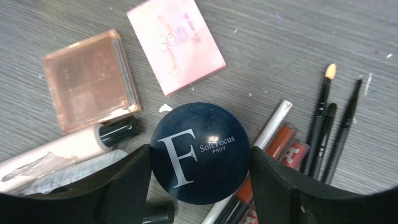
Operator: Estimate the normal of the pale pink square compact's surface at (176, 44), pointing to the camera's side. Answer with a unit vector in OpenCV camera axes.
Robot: [-0.13, -0.05, -0.99]
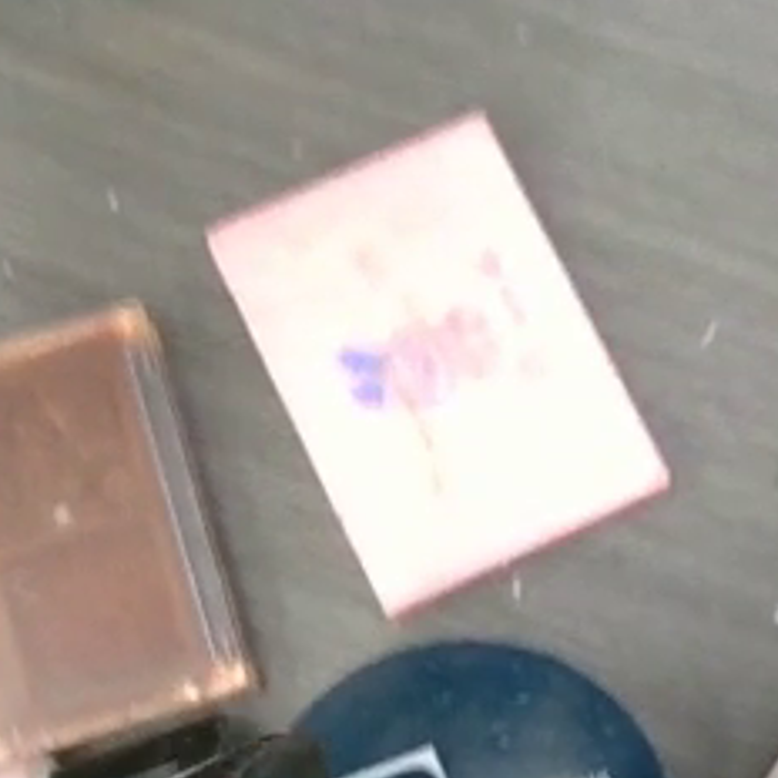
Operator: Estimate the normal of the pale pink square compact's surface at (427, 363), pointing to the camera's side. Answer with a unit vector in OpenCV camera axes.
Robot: [-0.15, -0.30, -0.94]
